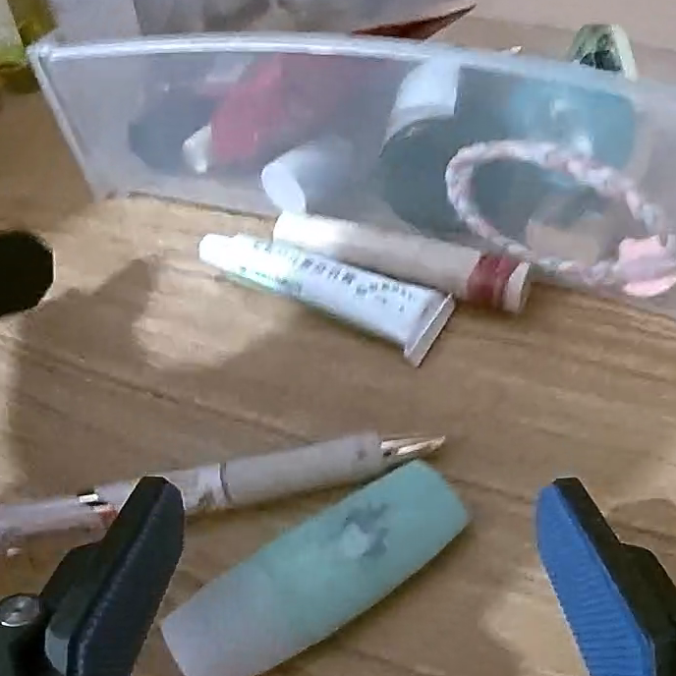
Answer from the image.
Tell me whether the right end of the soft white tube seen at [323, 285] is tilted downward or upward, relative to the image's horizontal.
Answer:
Down.
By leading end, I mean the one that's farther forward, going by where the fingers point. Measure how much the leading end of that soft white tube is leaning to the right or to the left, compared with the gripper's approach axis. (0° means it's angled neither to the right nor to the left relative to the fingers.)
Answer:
64° left.
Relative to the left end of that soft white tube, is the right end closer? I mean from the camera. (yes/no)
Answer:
Yes.
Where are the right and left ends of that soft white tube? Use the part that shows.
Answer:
[444, 331] and [201, 239]
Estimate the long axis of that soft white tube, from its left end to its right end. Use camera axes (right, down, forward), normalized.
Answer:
[0.86, 0.35, -0.37]
